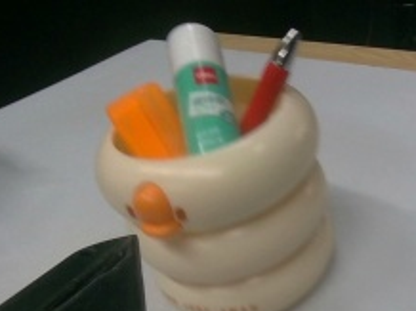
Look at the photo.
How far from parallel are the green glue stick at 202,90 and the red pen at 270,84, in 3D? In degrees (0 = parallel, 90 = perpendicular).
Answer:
63°
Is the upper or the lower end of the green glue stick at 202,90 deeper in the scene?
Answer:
upper
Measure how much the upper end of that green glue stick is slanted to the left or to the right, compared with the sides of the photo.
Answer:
10° left
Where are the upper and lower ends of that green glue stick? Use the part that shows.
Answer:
190,23 and 213,152
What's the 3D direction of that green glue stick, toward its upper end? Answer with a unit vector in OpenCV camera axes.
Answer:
(-0.13, -0.82, 0.56)
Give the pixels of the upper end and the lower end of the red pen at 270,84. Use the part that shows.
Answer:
296,30 and 246,134
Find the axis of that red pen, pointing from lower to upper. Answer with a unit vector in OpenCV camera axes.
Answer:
(0.40, -0.86, -0.33)
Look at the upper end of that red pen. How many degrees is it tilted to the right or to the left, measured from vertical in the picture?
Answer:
26° right
